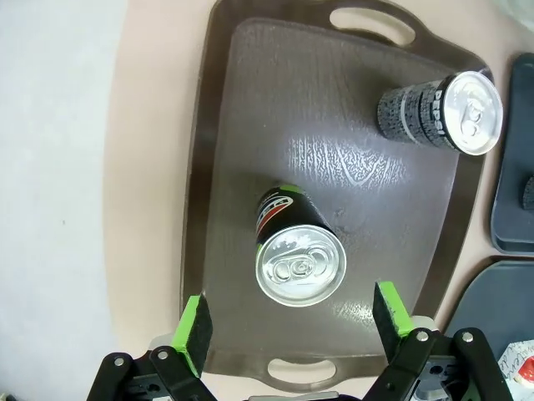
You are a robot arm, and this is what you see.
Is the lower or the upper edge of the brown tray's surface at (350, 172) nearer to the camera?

upper

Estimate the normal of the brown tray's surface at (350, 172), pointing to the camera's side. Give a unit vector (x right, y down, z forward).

x=0.05, y=0.26, z=-0.96

